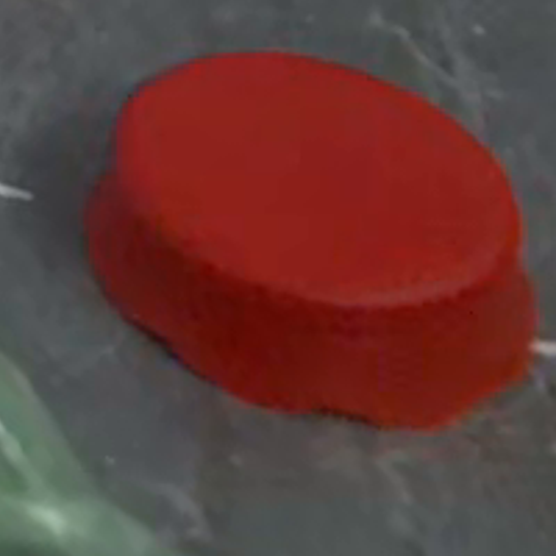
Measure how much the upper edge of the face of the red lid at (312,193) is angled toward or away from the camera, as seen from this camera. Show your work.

Normal (right, down, forward): [0.06, -0.64, -0.77]
Result: 42° away.

